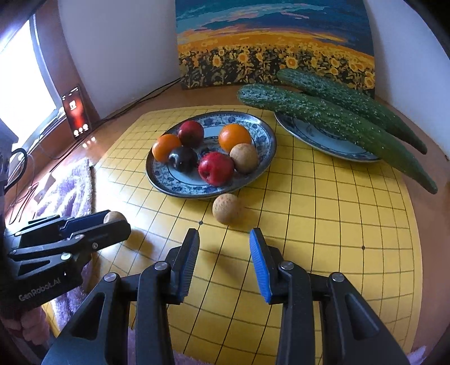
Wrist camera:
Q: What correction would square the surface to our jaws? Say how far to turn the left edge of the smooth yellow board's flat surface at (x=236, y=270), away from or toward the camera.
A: turn it toward the camera by 9 degrees
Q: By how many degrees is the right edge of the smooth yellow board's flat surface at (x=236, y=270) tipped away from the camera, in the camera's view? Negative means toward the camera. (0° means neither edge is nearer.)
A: -6
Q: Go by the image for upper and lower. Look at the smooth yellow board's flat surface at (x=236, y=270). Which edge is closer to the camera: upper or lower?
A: lower
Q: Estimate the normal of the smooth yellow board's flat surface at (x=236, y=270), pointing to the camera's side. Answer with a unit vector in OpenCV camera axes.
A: x=-0.15, y=-0.64, z=-0.76
